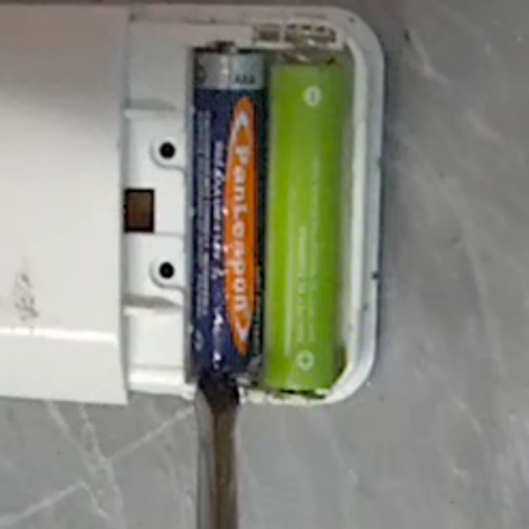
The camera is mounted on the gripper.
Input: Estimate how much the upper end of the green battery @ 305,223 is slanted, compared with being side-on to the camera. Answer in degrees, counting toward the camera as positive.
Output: 3
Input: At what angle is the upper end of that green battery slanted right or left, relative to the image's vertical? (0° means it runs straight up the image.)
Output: Right by 1°
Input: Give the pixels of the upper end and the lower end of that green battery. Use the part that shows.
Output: 309,49 and 300,397
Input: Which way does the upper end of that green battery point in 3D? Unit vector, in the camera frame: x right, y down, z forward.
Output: [0.03, -1.00, -0.08]
